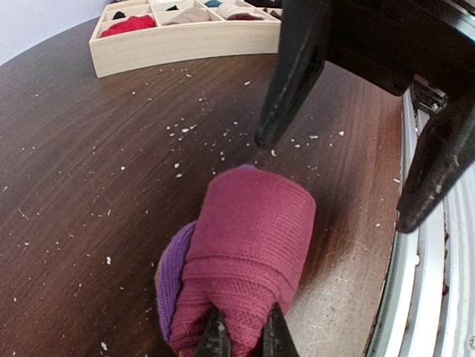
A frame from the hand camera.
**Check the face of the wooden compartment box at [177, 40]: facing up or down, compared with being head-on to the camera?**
down

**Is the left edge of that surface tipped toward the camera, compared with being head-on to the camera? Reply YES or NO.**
YES

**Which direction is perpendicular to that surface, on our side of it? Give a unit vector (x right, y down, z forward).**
[0.35, 0.74, -0.57]

